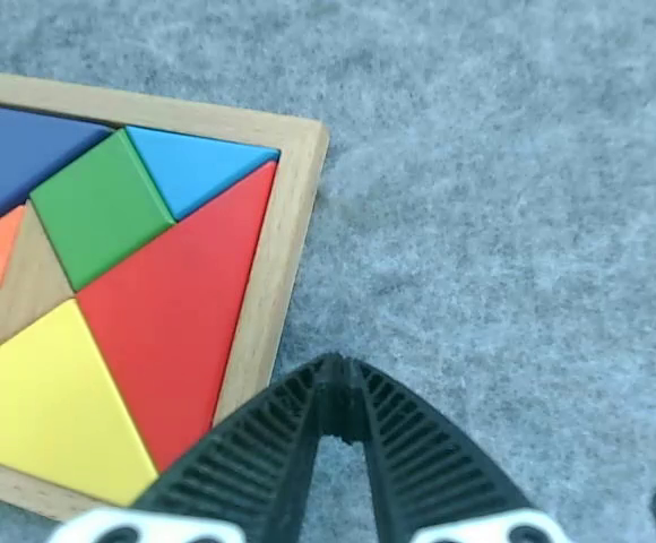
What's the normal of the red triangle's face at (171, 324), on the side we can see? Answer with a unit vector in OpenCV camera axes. x=-0.21, y=-0.14, z=-0.97
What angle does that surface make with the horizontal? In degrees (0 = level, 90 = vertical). 2 degrees.
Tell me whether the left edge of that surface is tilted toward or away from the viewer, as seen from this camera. Away.
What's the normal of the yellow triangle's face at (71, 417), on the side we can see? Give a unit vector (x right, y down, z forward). x=-0.26, y=-0.13, z=-0.96
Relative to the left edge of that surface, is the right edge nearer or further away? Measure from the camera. Nearer.
